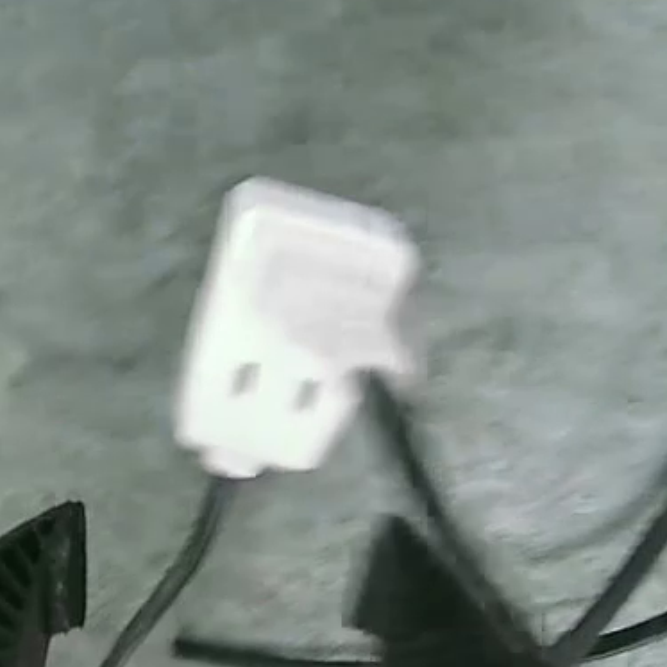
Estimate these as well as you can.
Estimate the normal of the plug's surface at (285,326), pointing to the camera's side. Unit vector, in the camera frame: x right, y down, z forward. [0.15, 0.44, -0.89]
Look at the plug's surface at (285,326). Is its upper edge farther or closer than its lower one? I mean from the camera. Closer.
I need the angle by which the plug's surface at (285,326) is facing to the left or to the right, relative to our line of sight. To the right by 7 degrees.
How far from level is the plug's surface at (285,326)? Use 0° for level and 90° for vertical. 2 degrees.
